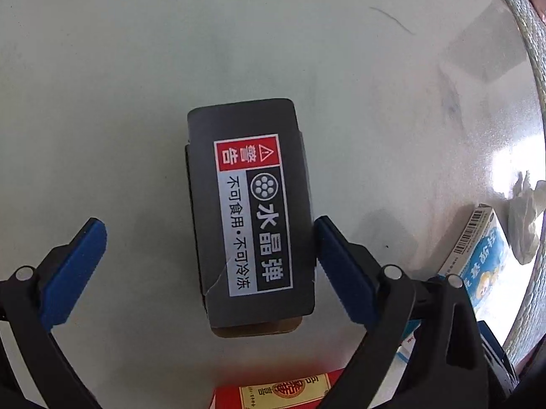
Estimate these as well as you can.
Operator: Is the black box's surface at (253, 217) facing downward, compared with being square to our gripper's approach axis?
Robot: No.
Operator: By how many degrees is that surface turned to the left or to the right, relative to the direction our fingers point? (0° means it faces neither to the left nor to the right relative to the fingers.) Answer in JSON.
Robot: {"direction": "left", "degrees": 8}
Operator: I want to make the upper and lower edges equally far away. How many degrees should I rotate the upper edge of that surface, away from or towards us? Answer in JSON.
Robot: {"turn": "away", "degrees": 6}
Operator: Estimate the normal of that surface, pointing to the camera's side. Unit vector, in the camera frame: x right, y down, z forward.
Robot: x=0.14, y=0.06, z=-0.99
